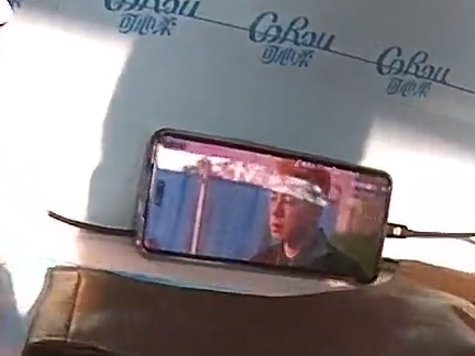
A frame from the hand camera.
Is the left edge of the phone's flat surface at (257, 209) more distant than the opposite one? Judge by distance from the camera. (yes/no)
No
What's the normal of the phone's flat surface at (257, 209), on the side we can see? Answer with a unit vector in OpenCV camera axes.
x=0.36, y=-0.01, z=-0.93
